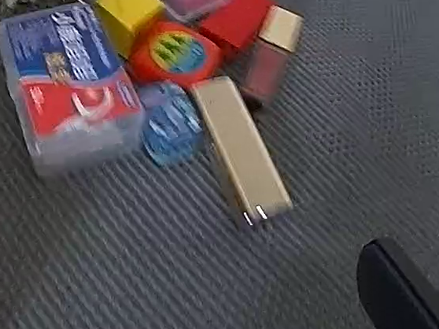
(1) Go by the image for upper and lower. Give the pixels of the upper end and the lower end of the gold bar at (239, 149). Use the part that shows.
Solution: (205, 79) and (272, 218)
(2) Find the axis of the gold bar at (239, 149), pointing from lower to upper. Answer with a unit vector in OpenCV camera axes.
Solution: x=-0.40, y=-0.87, z=0.28
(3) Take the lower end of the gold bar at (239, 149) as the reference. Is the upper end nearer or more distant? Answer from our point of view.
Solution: More distant
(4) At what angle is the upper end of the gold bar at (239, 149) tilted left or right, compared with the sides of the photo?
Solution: Left by 26 deg
